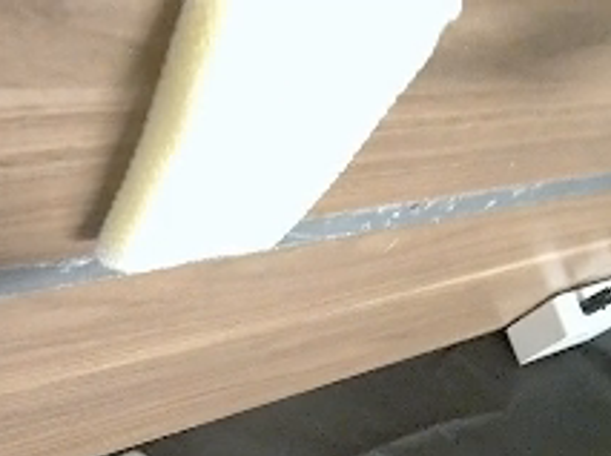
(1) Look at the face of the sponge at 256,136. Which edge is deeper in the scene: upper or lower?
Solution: The lower edge.
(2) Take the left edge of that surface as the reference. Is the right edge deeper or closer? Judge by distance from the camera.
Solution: Deeper.
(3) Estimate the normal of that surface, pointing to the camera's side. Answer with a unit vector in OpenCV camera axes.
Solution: (0.42, 0.80, -0.43)
